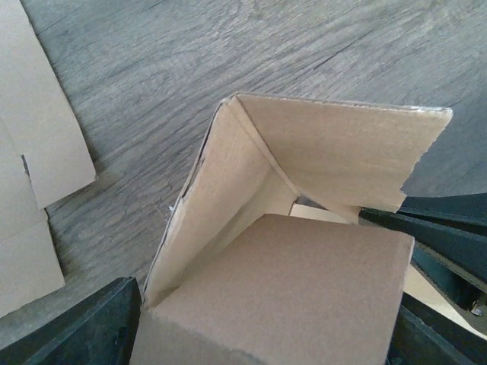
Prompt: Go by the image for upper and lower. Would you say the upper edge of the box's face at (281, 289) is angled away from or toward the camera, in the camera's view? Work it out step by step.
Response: Normal (right, down, forward): [-0.16, -0.91, -0.38]
Result: away

